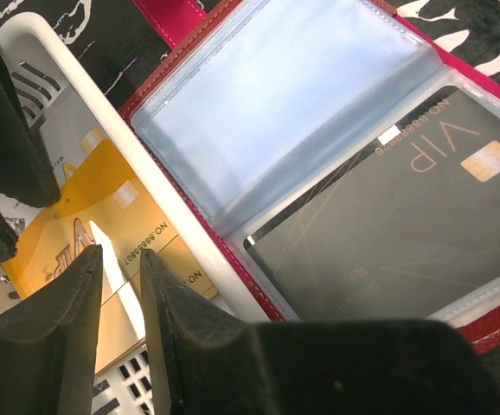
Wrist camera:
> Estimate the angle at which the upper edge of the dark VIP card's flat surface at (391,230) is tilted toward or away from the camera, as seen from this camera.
Away by 2°.
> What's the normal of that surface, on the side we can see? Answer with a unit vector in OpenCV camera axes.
[-0.18, -0.08, -0.98]
